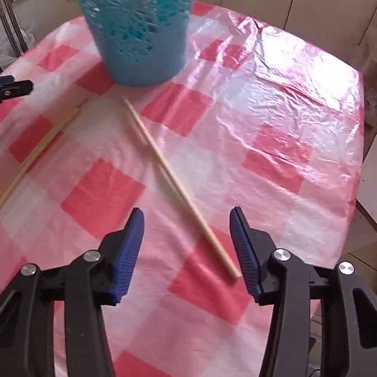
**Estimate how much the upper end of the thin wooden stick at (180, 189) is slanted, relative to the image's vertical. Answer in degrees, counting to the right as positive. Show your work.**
Ends: upper (123, 97); lower (239, 277)
Result: -33

